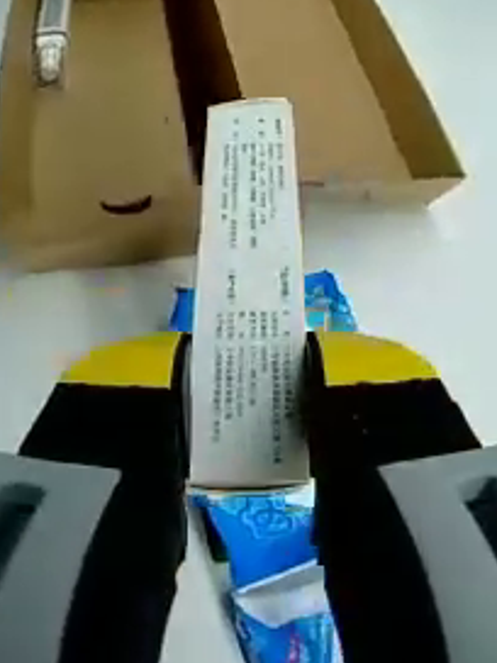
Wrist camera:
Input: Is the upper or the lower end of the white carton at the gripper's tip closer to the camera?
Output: Lower.
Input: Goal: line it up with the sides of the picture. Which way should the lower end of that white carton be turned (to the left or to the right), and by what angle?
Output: Turn it right by 2 deg.
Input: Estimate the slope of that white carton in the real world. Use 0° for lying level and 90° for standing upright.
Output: 0 deg.
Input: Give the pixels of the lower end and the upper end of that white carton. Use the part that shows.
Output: (241, 488) and (256, 100)
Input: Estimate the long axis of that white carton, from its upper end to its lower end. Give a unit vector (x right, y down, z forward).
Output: x=-0.04, y=0.97, z=-0.26
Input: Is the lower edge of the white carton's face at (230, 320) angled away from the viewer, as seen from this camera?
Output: Nope.
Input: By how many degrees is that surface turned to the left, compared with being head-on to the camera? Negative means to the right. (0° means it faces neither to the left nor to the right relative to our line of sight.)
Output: 5
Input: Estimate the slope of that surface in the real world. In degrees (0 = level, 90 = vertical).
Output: 8 deg.
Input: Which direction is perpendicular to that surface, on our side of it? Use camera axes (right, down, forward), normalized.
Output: x=-0.05, y=-0.26, z=-0.96
